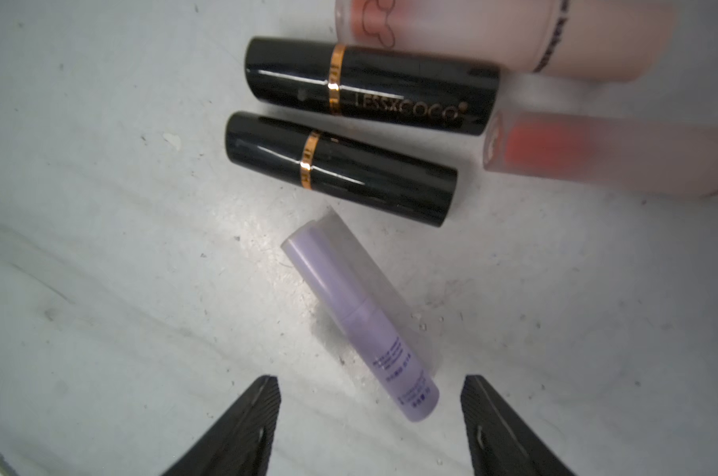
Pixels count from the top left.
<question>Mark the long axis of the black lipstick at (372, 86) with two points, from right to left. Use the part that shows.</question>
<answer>(494, 101) and (245, 70)</answer>
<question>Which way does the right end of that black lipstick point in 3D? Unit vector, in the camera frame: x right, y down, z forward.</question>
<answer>x=0.98, y=0.16, z=-0.14</answer>
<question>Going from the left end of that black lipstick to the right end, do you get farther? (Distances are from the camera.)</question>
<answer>No</answer>
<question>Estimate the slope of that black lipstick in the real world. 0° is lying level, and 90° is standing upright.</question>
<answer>1 degree</answer>
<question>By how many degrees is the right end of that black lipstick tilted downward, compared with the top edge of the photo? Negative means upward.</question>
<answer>7</answer>
